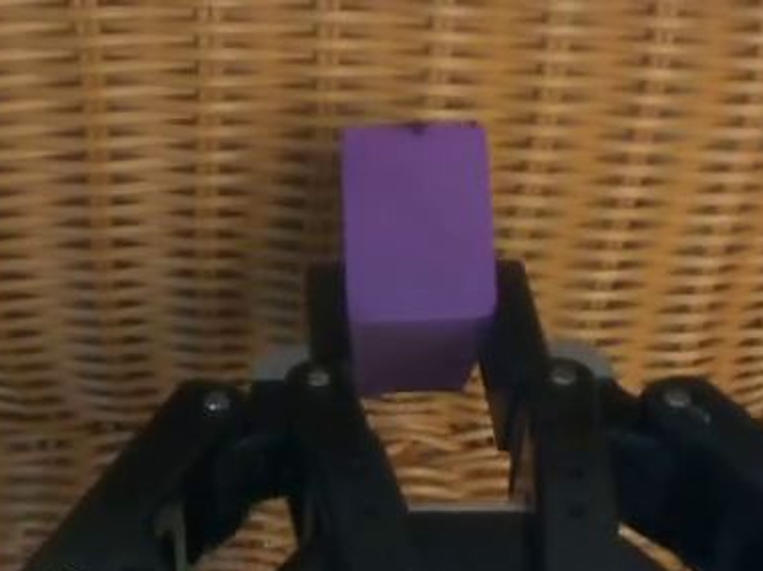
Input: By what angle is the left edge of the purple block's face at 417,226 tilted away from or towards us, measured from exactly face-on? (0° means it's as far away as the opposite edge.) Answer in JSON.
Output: {"direction": "towards", "degrees": 5}
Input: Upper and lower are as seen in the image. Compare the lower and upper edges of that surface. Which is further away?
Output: upper
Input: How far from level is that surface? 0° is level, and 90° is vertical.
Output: 61 deg
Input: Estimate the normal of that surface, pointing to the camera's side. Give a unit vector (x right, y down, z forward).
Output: x=0.05, y=-0.51, z=-0.86
